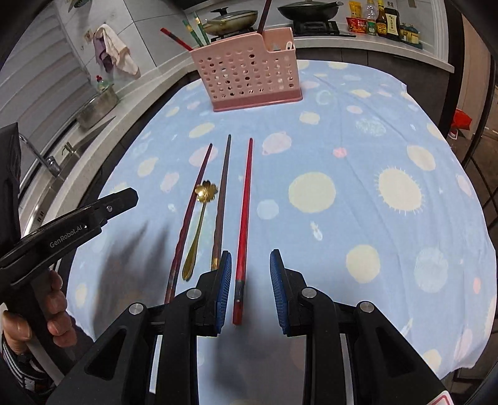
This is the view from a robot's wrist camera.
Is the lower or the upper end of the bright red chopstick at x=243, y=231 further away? upper
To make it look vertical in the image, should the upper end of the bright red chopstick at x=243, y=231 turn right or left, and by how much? turn it left by 4°
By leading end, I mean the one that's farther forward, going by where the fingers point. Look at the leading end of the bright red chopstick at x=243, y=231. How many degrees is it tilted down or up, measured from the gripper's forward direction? up by 41°
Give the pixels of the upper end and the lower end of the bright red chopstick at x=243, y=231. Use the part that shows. x=251, y=138 and x=237, y=324
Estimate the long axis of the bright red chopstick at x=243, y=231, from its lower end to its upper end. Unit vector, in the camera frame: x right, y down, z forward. [0.05, -0.81, 0.59]
